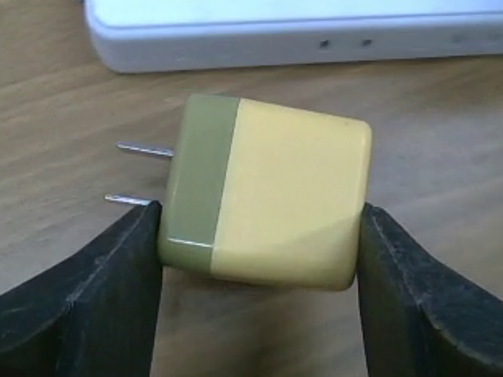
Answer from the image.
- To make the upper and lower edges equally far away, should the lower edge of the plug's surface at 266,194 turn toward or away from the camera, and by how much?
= turn it away from the camera by 12 degrees
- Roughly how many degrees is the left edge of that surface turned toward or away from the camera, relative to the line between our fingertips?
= toward by 4 degrees
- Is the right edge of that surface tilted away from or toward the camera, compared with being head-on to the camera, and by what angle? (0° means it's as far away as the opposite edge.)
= away by 2 degrees
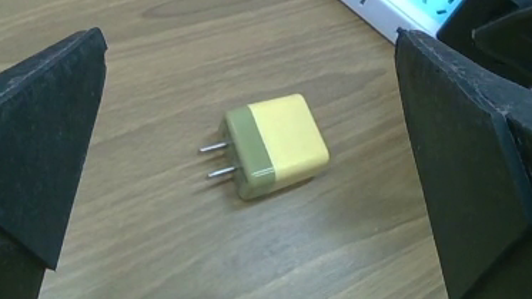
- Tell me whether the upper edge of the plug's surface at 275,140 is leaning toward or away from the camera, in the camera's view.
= away
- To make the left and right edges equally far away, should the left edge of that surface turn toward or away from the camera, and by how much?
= turn it away from the camera by 16 degrees
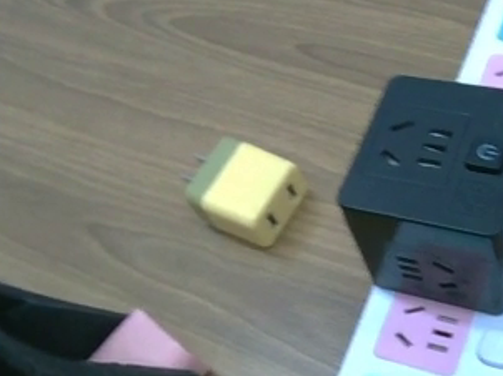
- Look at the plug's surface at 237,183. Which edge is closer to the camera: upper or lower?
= lower
